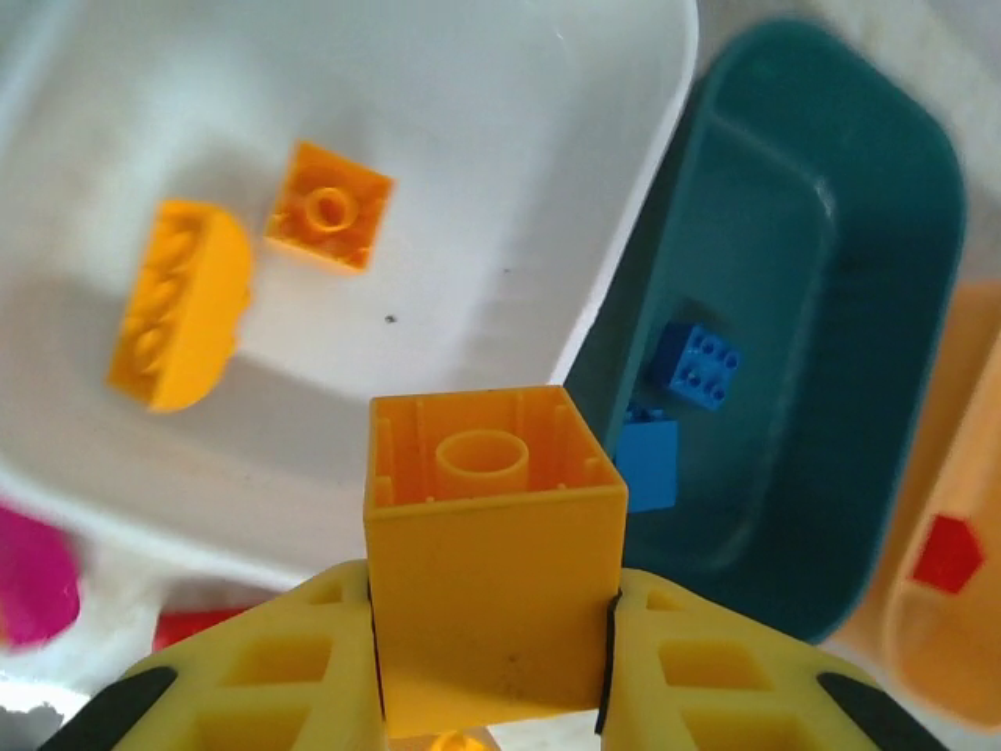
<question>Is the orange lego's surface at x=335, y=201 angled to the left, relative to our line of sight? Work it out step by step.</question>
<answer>Normal (right, down, forward): [0.43, 0.16, -0.89]
Result: no</answer>
